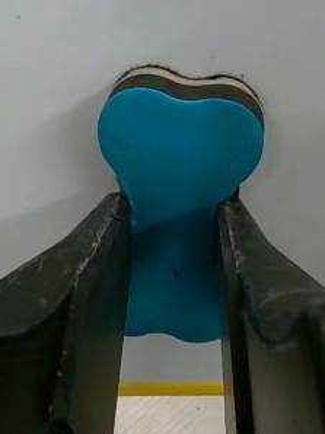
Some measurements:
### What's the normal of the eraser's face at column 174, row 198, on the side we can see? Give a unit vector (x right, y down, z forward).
x=-0.08, y=0.49, z=-0.87

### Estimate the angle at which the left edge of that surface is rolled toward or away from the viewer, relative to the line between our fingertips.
1 degree away

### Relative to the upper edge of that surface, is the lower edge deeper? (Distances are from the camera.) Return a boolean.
true

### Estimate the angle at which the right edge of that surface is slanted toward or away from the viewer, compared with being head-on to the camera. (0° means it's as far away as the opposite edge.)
4 degrees toward

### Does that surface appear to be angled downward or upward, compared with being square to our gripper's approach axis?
up

